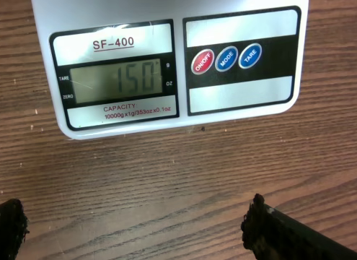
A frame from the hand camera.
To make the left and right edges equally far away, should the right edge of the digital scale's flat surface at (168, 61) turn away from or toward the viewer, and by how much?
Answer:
turn it 11° toward the viewer
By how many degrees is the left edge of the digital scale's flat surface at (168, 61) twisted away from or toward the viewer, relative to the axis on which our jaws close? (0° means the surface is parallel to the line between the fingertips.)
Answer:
5° toward
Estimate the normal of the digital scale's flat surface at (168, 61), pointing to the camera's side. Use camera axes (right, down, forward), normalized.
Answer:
[0.23, 0.30, -0.92]
